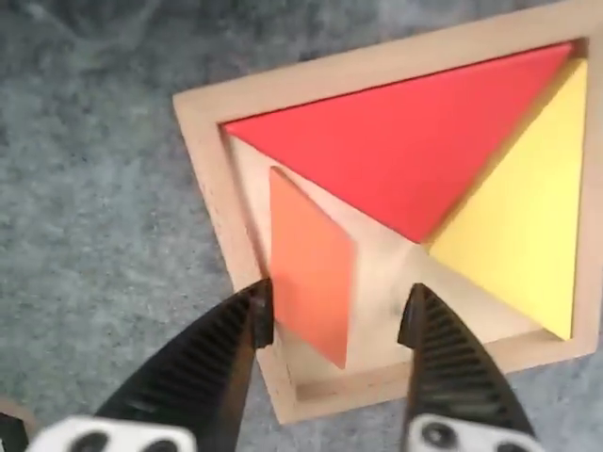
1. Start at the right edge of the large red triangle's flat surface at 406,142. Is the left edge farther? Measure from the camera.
no
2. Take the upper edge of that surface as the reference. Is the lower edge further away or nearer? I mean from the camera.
further away
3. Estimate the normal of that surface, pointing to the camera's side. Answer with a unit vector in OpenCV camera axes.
x=0.12, y=0.39, z=-0.91
